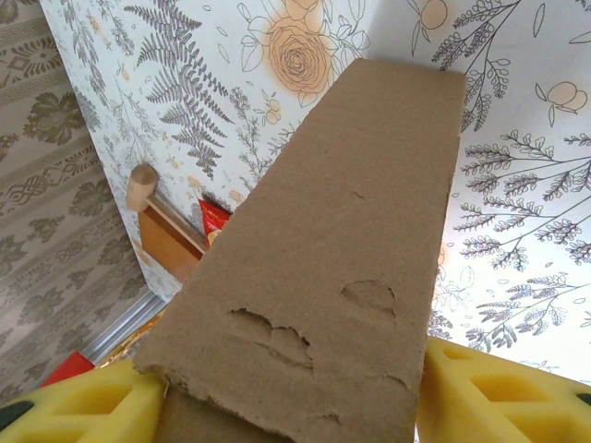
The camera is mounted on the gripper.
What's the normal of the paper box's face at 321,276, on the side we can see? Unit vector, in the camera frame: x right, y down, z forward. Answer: [0.01, -0.67, -0.74]
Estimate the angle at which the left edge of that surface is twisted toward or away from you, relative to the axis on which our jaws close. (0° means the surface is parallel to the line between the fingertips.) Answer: Toward by 2°
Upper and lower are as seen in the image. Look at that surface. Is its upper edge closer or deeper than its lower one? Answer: Deeper
